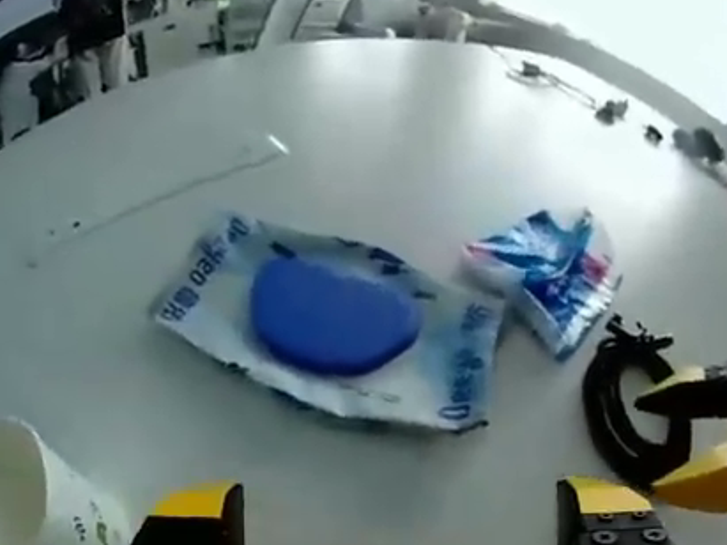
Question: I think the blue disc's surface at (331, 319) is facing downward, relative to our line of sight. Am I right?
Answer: No.

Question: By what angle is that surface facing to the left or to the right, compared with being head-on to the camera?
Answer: 1° right.

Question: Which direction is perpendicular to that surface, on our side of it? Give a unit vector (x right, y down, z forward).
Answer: (0.08, -0.72, -0.69)

